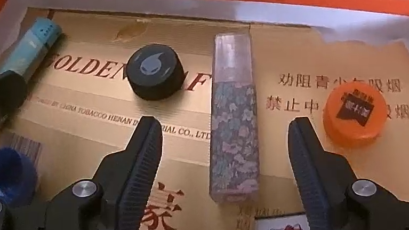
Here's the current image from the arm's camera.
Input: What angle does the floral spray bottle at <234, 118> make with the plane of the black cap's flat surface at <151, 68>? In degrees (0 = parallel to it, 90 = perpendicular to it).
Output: 3°
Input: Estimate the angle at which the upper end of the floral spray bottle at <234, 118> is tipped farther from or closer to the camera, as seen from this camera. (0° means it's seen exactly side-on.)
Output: 28° farther
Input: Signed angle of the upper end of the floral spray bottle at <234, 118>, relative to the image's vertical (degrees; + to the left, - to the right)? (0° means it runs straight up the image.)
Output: 1
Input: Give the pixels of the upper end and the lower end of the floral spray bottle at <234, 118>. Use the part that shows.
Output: <232, 32> and <235, 202>
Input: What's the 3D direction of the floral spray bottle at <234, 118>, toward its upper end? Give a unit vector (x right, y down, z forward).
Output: (0.03, -0.90, 0.44)
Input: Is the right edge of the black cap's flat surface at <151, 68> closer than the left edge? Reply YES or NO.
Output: YES
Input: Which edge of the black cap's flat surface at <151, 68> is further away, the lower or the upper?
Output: upper
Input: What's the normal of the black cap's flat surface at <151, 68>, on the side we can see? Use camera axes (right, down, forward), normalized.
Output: (-0.15, -0.40, -0.90)
